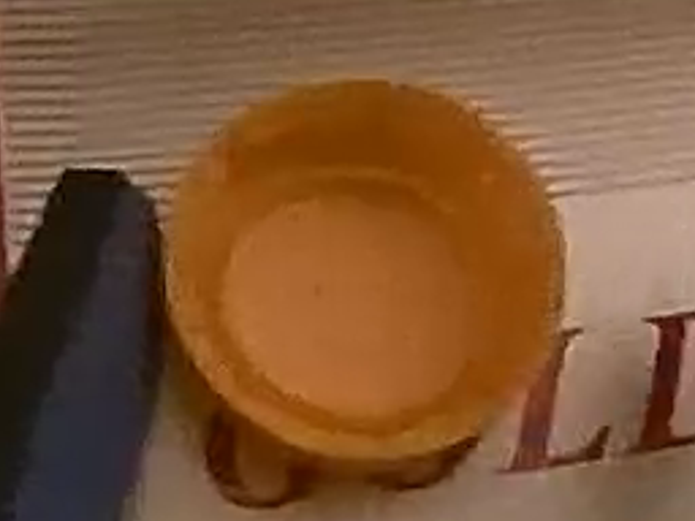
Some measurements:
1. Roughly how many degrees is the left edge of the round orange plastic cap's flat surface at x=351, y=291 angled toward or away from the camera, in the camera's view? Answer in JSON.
{"direction": "toward", "degrees": 3}
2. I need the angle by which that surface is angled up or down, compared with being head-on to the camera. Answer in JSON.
{"direction": "up", "degrees": 11}
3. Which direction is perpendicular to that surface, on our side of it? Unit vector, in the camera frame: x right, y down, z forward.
[0.05, -0.21, -0.98]
